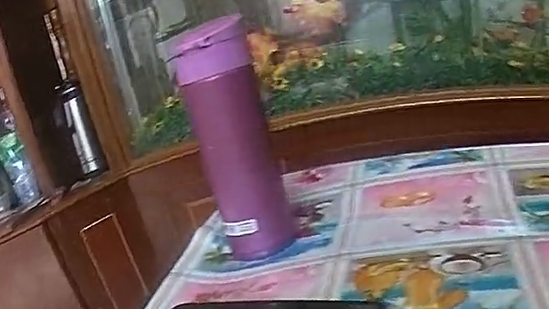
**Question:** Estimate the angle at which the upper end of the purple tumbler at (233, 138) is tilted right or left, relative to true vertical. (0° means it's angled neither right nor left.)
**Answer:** 0°.

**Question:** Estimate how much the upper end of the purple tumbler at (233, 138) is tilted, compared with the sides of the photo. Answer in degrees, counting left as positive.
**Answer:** 16

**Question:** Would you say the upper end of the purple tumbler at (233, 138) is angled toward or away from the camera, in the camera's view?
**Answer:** Toward.

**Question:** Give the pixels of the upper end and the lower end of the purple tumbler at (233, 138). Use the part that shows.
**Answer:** (202, 23) and (267, 256)

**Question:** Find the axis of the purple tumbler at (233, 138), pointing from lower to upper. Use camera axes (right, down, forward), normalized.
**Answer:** x=-0.25, y=-0.94, z=-0.21

